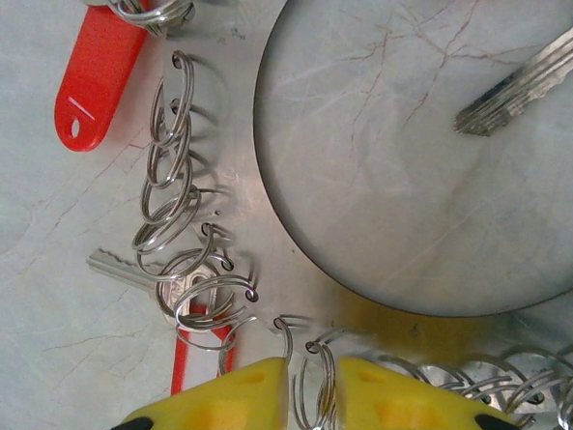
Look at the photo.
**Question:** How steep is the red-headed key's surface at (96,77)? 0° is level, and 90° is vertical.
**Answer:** 7 deg

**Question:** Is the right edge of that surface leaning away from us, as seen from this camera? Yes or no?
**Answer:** No

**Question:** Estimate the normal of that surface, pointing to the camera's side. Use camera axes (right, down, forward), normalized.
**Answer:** x=-0.35, y=0.12, z=-0.93

